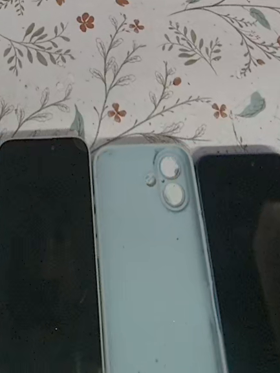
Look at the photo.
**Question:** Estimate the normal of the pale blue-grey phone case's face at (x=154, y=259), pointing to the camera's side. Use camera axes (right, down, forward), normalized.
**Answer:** [0.17, -0.15, -0.97]

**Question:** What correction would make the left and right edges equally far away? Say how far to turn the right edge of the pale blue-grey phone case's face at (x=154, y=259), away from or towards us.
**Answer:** Turn it 11° towards us.

